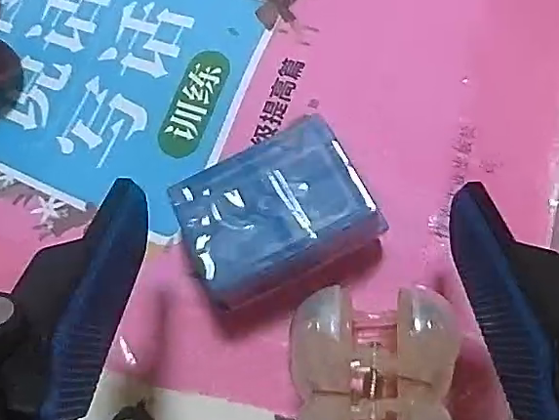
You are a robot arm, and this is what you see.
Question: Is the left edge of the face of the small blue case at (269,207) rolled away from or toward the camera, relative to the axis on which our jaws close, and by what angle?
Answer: away by 7 degrees

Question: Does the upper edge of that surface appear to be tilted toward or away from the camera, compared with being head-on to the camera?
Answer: away

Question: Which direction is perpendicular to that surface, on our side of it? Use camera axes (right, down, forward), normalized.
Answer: x=-0.15, y=-0.22, z=-0.96

